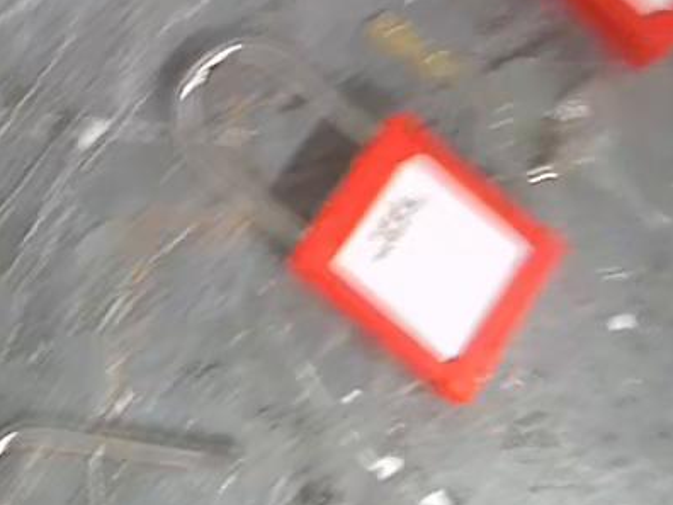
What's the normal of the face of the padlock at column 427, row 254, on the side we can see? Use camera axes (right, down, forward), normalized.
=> [0.07, -0.10, -0.99]
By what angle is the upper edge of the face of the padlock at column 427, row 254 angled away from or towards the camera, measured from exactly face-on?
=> away by 6°
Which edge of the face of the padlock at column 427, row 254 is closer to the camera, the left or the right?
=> left
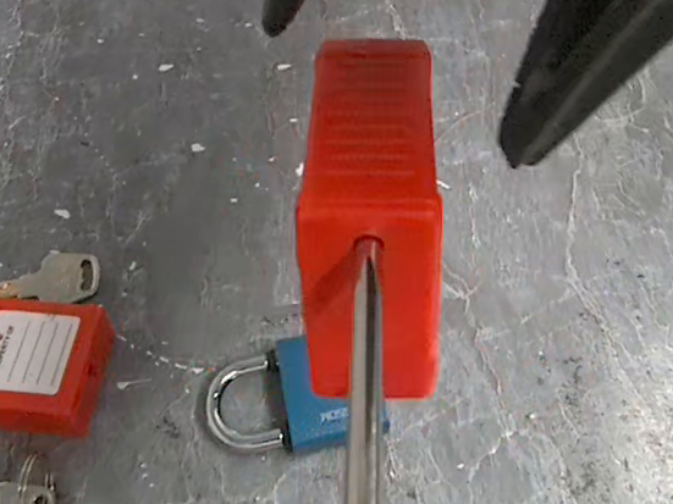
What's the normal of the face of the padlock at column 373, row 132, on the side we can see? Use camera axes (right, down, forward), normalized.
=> [-0.02, -0.72, -0.69]
